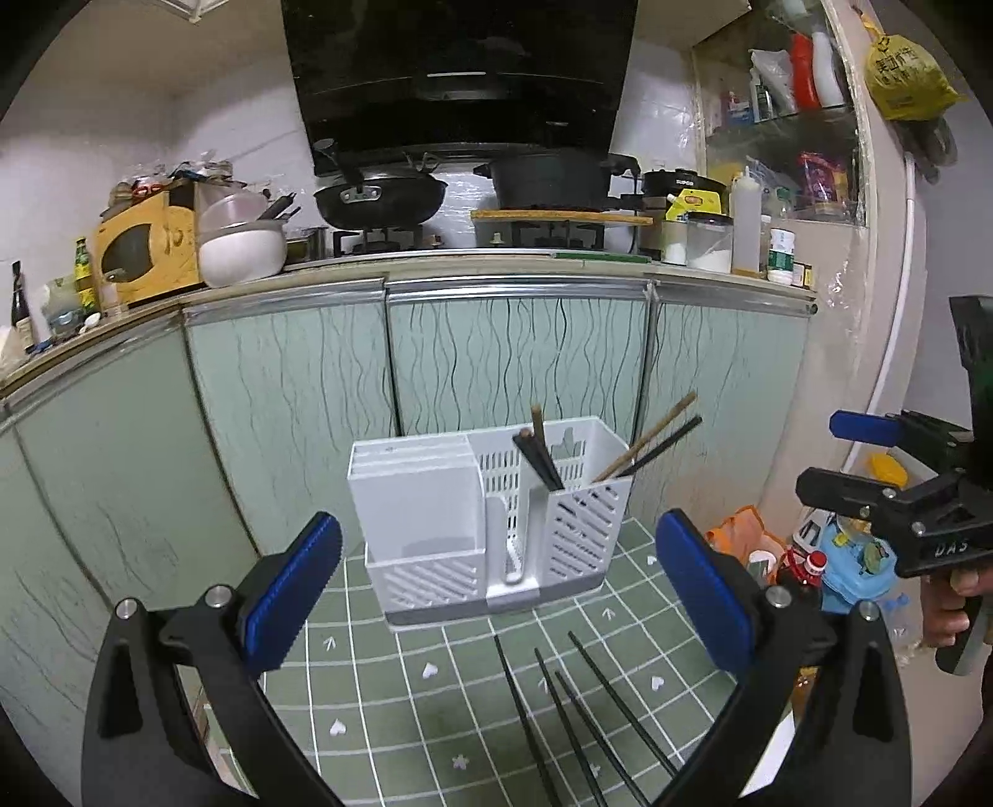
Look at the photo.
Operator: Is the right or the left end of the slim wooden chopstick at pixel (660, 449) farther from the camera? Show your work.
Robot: Ends: right (701, 417); left (619, 479)
Axis, left to right (right, down, forward): x=0.55, y=-0.60, z=-0.58
Result: The left end
